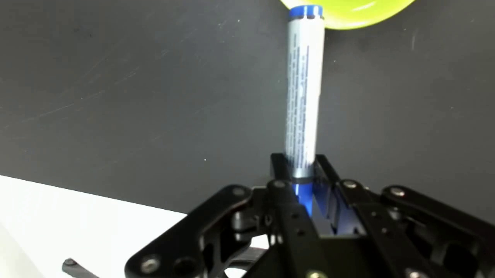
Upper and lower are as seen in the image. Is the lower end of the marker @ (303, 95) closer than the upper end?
No
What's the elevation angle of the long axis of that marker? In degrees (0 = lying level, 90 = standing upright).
20°
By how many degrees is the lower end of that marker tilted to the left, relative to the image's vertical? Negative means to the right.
3
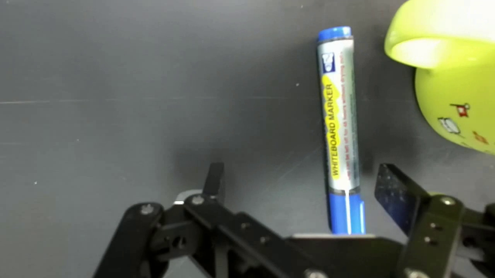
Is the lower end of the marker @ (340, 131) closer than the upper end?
No
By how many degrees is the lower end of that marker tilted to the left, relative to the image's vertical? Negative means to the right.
-5
